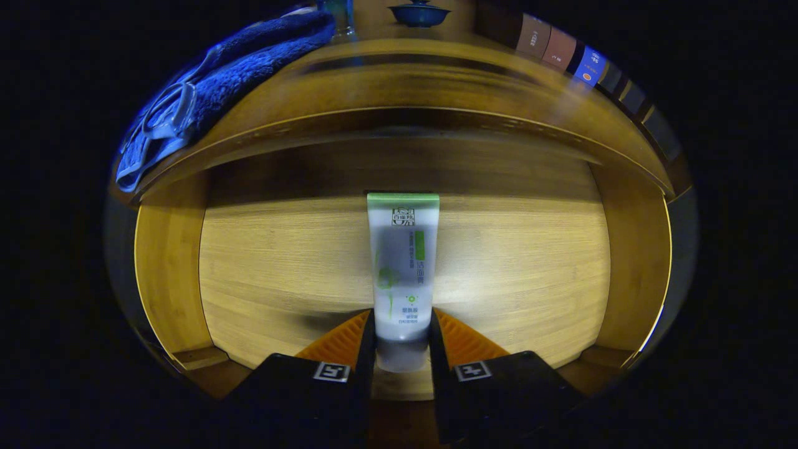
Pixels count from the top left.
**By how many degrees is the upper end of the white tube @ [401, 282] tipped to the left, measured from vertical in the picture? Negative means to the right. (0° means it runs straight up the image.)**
1

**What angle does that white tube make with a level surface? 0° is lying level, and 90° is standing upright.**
12°

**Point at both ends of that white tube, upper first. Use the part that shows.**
[399, 193] and [403, 371]

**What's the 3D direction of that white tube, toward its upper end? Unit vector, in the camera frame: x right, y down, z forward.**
[-0.02, -1.00, -0.02]

